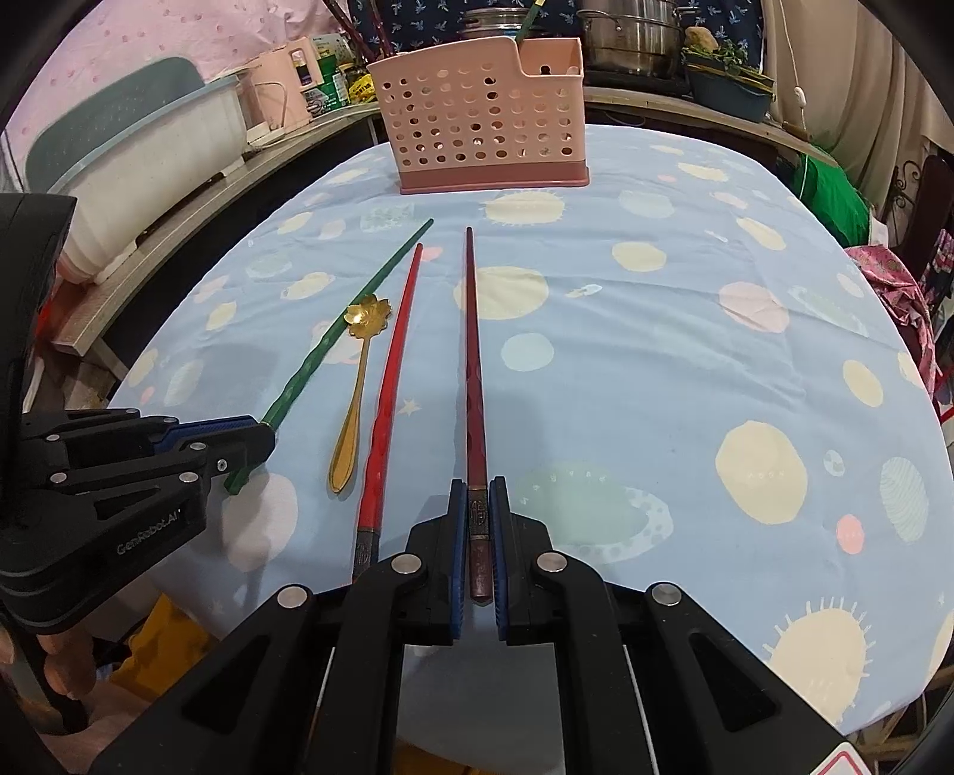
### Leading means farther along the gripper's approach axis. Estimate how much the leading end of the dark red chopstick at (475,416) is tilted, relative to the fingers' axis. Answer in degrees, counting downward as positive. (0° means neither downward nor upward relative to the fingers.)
-36

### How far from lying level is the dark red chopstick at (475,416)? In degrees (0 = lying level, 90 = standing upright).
3 deg

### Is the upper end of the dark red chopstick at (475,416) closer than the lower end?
nope

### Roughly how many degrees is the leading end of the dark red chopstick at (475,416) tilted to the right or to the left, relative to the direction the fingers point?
3 deg to the left

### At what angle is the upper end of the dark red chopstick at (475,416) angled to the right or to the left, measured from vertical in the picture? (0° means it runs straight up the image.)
2 deg to the left

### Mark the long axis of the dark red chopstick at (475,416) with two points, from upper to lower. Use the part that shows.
(468,227) and (482,604)

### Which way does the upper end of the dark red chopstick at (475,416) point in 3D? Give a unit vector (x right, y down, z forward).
(-0.03, -0.75, 0.66)

